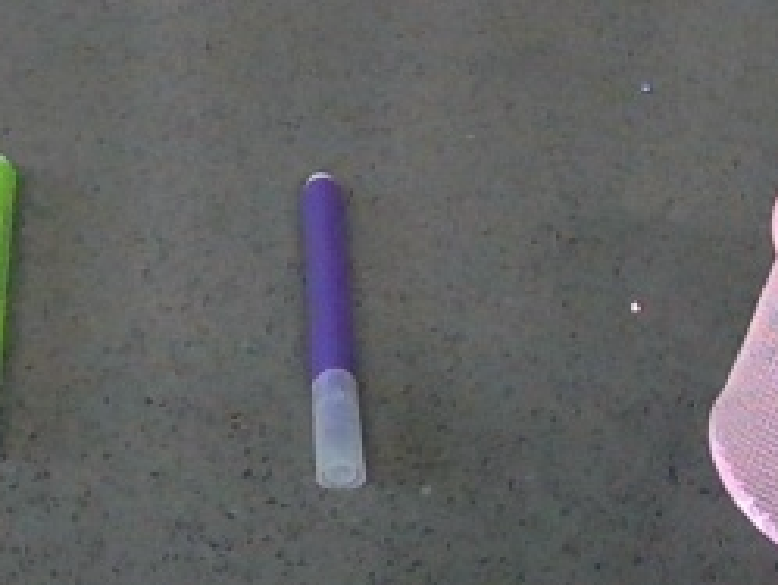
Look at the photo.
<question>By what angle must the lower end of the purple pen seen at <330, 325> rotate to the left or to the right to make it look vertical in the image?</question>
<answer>Turn it 5° left.</answer>
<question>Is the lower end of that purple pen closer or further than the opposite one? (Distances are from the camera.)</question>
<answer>Closer.</answer>
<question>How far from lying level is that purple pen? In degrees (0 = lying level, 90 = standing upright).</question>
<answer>0°.</answer>
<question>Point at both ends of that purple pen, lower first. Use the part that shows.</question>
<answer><343, 487> and <318, 173></answer>
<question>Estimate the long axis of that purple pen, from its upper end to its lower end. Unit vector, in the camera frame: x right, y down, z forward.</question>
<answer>[0.09, 0.73, -0.68]</answer>
